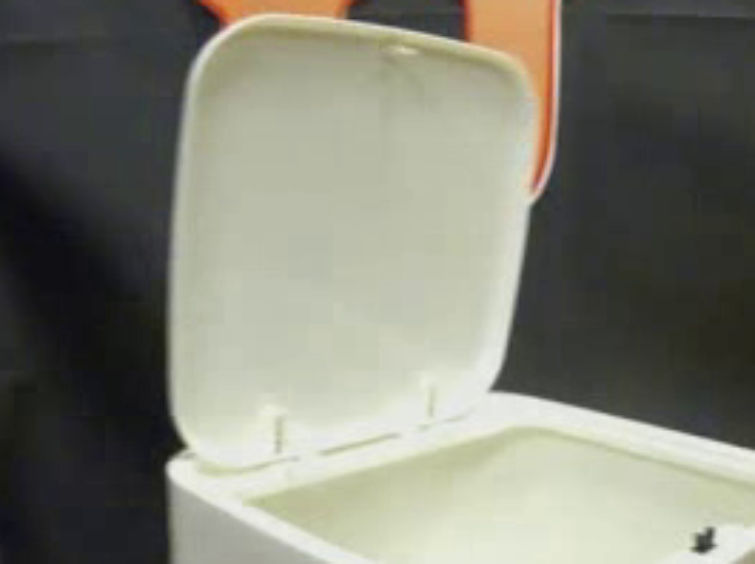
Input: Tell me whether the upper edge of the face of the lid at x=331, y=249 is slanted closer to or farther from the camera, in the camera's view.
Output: Closer to the camera.
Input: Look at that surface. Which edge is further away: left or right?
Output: The right edge.
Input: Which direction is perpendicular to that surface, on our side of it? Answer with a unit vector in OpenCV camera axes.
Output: x=0.71, y=0.19, z=-0.68
